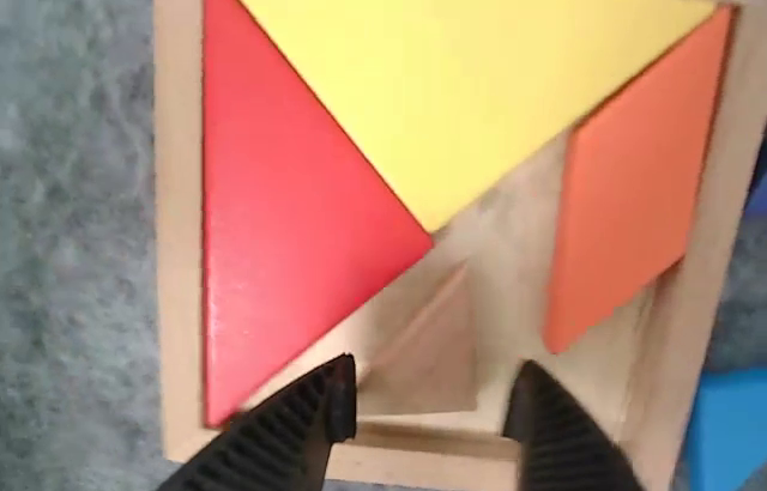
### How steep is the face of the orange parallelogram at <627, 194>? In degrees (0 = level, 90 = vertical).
3 degrees

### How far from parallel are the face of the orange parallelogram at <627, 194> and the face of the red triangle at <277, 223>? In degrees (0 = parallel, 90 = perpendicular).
2 degrees

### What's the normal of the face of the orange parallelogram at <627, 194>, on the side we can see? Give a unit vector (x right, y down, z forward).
x=-0.10, y=0.20, z=-0.97

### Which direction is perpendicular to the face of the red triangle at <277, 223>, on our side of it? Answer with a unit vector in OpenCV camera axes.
x=-0.07, y=0.20, z=-0.98

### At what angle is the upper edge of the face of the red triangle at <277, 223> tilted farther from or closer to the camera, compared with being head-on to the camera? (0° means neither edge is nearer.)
closer by 10 degrees

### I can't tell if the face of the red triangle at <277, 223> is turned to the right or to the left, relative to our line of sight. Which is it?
left

